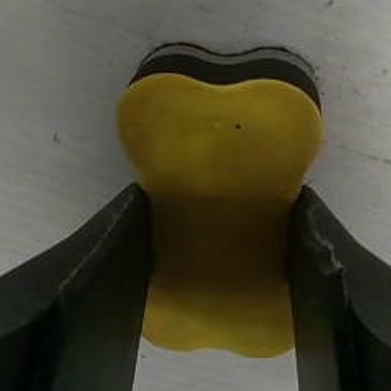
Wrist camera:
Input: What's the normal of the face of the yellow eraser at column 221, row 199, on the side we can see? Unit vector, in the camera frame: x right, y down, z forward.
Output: (-0.13, 0.56, -0.82)
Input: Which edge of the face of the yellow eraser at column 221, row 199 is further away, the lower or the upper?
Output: Lower.
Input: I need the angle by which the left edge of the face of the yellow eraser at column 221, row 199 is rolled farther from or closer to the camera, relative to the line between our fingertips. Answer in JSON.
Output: {"direction": "farther", "degrees": 3}
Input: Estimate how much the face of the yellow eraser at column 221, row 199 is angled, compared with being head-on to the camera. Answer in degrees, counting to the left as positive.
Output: 7
